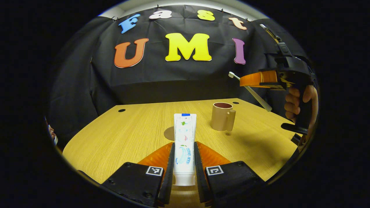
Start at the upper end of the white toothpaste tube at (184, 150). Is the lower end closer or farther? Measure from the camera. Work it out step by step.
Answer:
Ends: lower (183, 185); upper (185, 113)
Axis, upper to lower (right, down, forward): [-0.02, 0.73, -0.69]
Result: Closer
